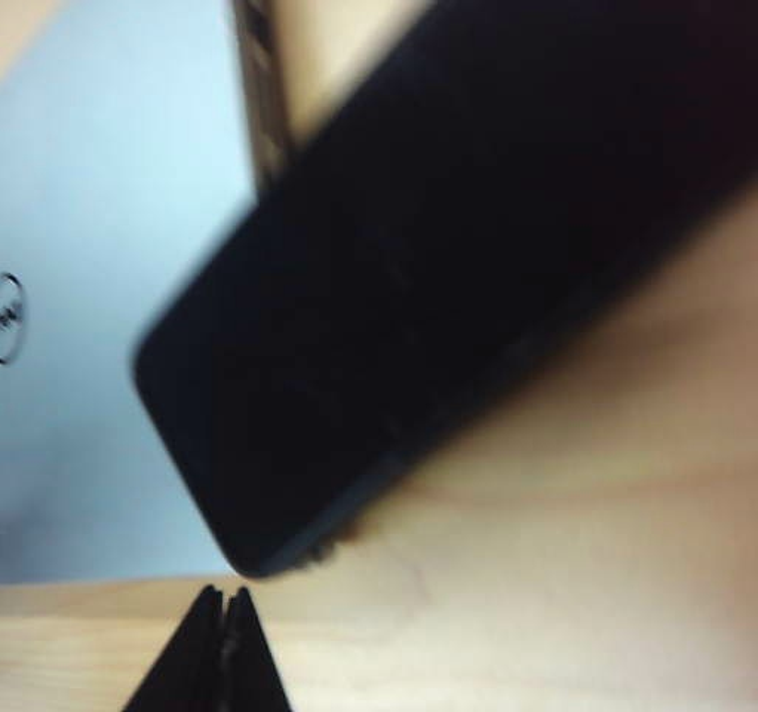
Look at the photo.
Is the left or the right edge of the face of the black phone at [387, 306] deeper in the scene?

The left edge.

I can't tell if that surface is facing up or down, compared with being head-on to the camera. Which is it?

Up.

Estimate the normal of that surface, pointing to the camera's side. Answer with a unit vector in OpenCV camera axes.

(-0.46, -0.11, -0.88)

